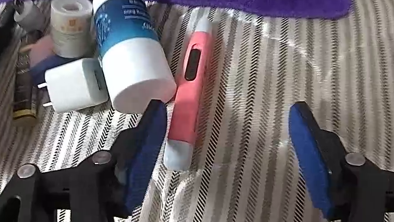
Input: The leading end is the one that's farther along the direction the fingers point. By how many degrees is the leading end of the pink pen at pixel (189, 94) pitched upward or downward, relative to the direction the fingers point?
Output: Up by 43°
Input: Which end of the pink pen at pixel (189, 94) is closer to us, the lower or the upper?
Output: Lower
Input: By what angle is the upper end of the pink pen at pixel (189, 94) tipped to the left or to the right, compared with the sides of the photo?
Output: Right by 12°
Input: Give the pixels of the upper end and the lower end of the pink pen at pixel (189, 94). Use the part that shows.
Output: (206, 18) and (174, 170)
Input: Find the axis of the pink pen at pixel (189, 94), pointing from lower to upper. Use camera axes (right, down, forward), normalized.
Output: (0.19, -0.95, 0.26)
